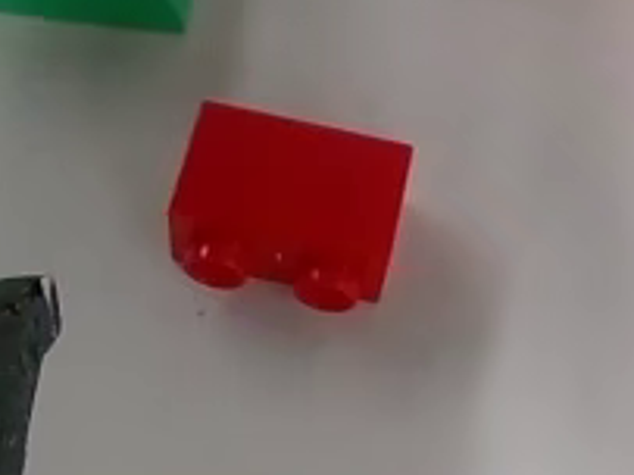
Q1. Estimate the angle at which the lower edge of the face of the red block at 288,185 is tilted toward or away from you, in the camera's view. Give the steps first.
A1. Normal (right, down, forward): (0.02, -0.41, -0.91)
Result: 27 degrees toward me

